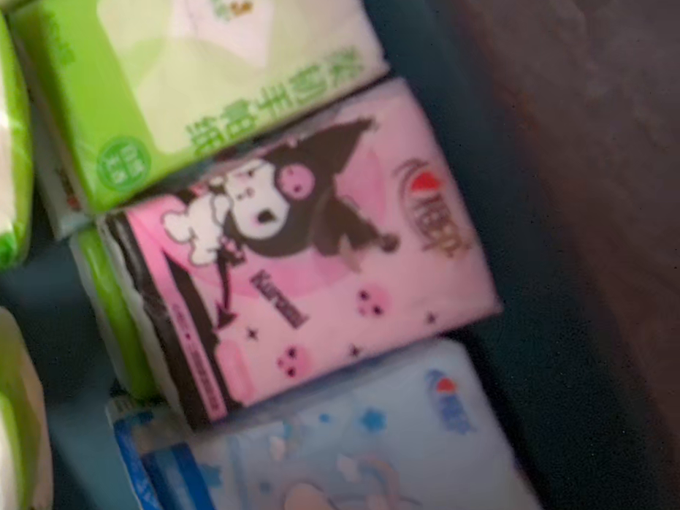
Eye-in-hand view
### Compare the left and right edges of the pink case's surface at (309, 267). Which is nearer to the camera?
Left

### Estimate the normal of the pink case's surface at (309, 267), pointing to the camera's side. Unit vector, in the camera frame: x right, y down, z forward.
(0.49, -0.01, -0.87)

